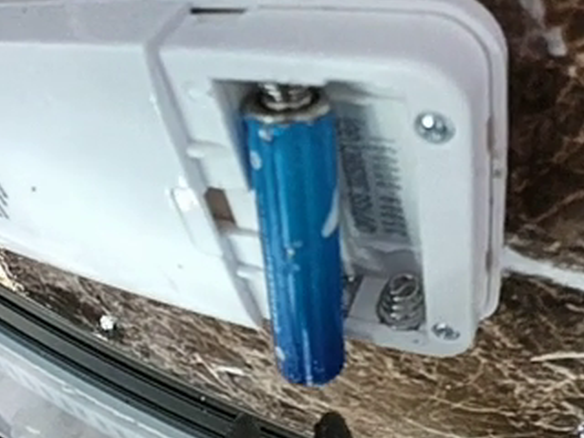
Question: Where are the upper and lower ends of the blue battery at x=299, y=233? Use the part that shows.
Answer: x=284, y=82 and x=315, y=384

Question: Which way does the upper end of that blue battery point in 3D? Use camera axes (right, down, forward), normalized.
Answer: [-0.09, -0.82, -0.57]

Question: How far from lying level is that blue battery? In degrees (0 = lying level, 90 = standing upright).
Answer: 13°

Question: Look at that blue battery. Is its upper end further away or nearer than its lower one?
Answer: nearer

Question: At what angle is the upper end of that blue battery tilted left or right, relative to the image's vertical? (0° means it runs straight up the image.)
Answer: left by 6°

